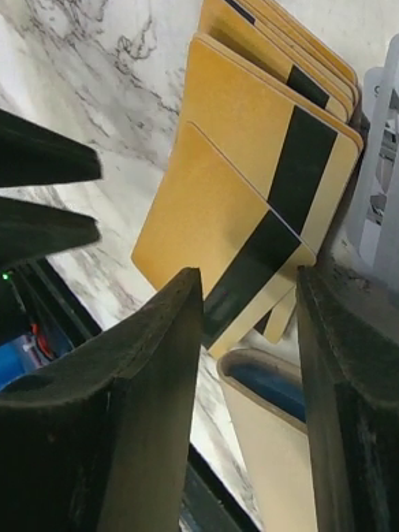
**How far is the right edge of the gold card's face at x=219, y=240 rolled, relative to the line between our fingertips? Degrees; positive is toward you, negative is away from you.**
41

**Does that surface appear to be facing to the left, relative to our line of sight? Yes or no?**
Yes

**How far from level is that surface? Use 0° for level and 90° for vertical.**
6°

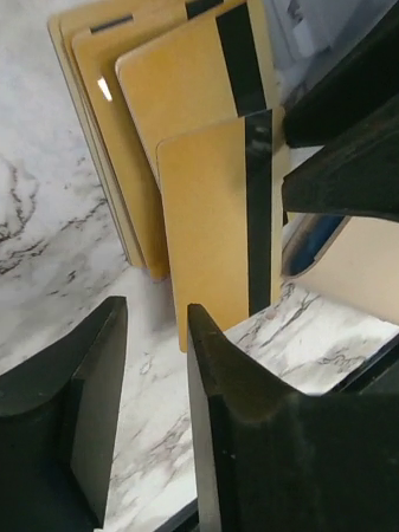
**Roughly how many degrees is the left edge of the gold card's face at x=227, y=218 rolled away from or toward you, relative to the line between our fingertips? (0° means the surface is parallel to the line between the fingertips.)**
31° toward me

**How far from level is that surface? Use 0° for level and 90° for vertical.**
6°

